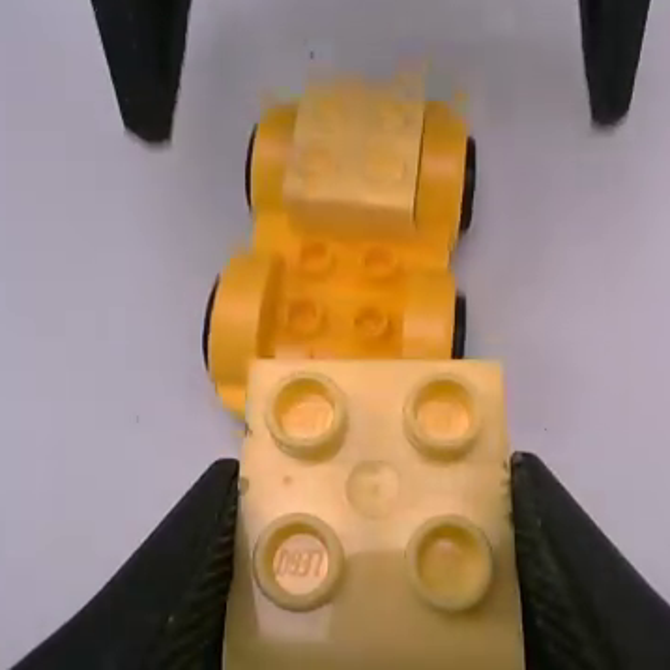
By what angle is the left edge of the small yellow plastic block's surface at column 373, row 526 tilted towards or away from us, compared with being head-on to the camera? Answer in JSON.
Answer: {"direction": "away", "degrees": 2}
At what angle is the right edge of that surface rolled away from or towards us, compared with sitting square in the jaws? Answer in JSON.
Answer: {"direction": "towards", "degrees": 2}
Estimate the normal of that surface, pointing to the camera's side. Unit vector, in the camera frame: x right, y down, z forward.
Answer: [-0.09, -0.32, -0.94]
